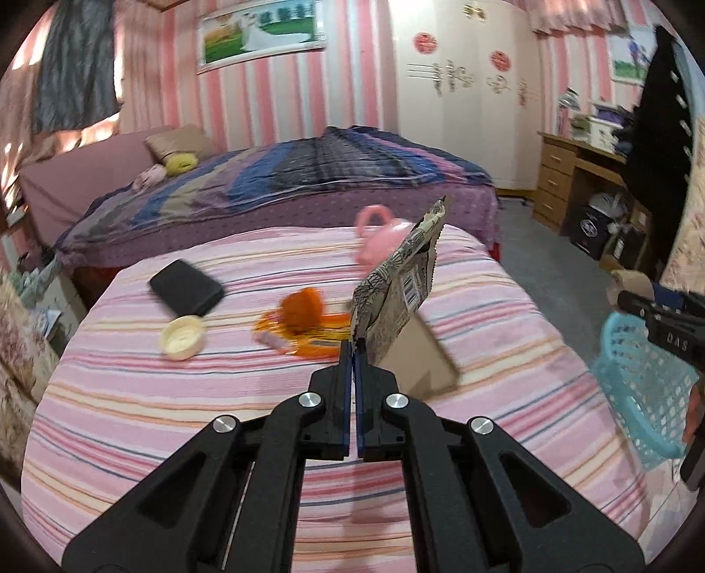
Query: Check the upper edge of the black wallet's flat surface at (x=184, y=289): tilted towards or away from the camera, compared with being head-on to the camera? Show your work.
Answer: Normal (right, down, forward): (-0.03, -0.73, -0.68)
Result: Away from the camera.
